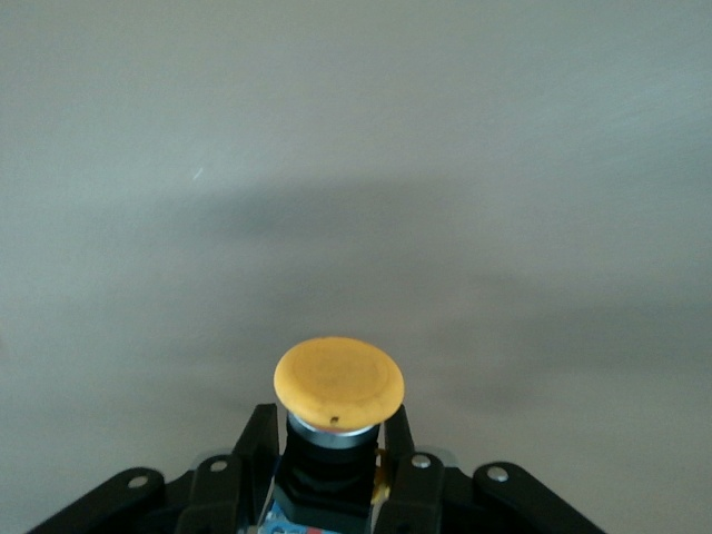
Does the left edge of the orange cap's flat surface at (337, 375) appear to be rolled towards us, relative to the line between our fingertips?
yes
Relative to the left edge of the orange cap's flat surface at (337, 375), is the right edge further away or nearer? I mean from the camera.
further away
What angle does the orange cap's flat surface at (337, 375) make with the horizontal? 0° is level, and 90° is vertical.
77 deg
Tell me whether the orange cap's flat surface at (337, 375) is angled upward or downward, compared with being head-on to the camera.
upward
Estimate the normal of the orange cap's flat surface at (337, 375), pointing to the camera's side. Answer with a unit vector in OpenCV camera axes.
(0.13, -0.88, -0.46)
